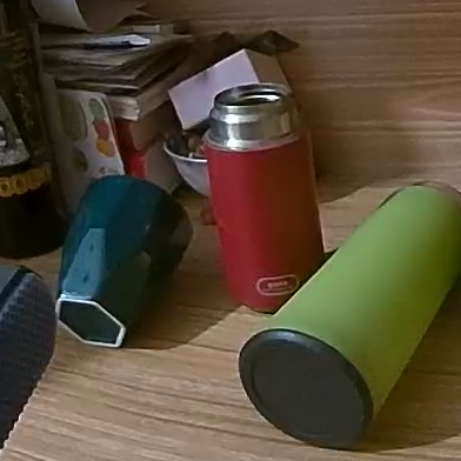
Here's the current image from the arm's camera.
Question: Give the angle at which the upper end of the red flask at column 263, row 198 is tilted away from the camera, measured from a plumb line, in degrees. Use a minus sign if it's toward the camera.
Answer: 5

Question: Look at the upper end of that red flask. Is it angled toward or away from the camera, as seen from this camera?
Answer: toward

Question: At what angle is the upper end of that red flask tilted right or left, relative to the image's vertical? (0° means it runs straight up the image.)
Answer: left by 9 degrees

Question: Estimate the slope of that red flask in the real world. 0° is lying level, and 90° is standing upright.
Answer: 85 degrees

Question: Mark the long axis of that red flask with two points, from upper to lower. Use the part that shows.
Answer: column 246, row 85 and column 282, row 309

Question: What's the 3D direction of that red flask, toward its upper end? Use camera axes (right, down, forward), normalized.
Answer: (-0.16, -0.91, -0.38)

